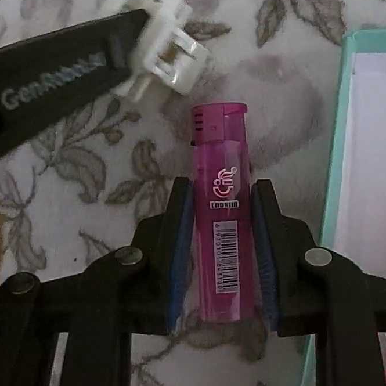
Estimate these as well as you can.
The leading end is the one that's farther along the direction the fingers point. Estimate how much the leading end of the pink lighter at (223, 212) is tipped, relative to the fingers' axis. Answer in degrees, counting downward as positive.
-57
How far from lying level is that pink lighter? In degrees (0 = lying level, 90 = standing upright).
3°
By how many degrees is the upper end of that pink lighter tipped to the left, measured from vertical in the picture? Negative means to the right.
3
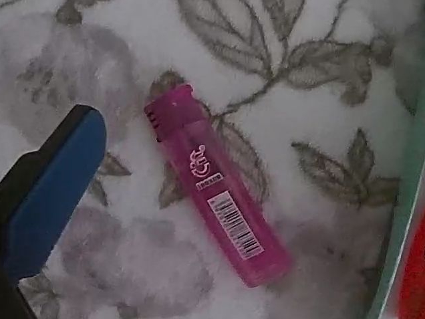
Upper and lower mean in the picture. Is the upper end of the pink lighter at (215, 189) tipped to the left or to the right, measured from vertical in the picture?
to the left
